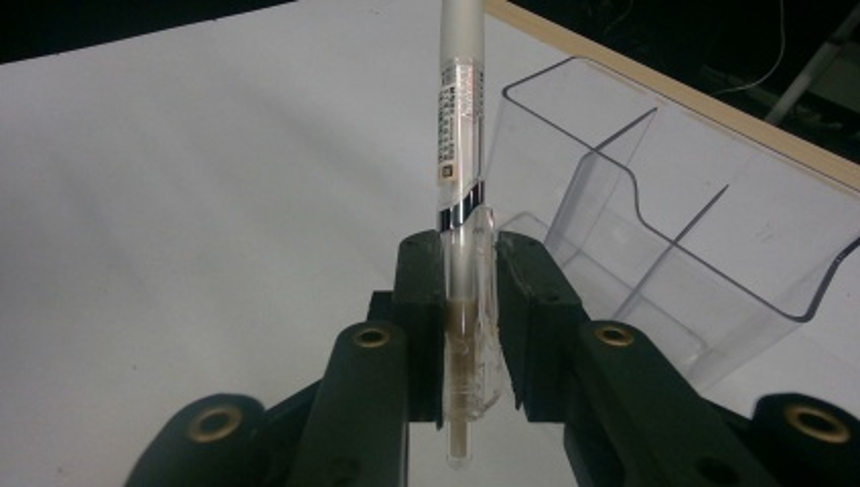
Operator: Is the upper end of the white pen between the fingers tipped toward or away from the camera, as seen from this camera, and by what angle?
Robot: 8° away from the camera
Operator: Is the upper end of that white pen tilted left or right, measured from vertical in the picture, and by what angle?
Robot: 1° left
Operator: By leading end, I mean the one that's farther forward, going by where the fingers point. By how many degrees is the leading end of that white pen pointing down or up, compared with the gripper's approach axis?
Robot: 67° up
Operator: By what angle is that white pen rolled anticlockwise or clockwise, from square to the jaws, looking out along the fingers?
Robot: 1° anticlockwise
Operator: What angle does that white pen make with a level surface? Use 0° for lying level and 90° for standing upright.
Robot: 35°
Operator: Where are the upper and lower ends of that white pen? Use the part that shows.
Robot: [459, 0] and [470, 468]
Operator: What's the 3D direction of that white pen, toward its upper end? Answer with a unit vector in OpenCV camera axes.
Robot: (-0.02, -1.00, 0.09)
